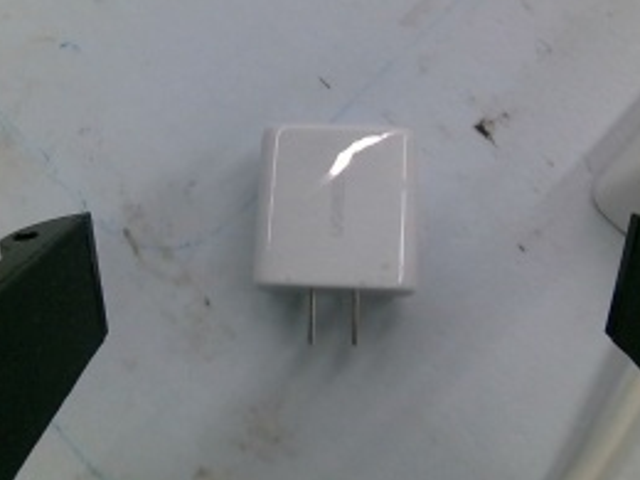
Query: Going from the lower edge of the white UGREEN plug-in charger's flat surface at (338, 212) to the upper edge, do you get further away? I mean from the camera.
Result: Yes.
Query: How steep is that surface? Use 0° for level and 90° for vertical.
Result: 1°.
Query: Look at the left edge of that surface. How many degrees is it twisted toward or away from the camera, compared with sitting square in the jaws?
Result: Away by 2°.
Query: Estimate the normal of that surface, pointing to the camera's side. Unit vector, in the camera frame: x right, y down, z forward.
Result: x=-0.02, y=-0.21, z=-0.98
